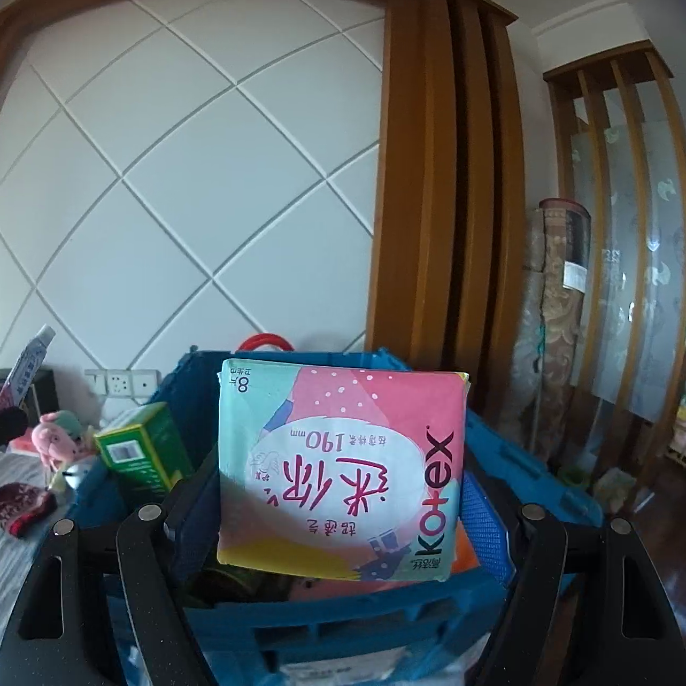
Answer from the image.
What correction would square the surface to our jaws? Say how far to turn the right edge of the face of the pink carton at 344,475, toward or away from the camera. Turn it away from the camera by 1 degree.
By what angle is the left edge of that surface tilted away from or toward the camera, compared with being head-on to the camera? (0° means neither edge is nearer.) Away from the camera by 1 degree.
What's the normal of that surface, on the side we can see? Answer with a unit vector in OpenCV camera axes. (-0.02, -0.28, -0.96)
